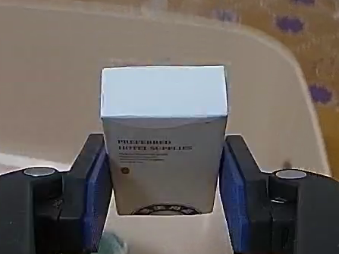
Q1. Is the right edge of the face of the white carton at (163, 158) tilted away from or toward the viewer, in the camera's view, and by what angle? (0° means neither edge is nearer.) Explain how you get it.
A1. Normal (right, down, forward): [0.03, 0.76, -0.65]
Result: 2° away from the viewer

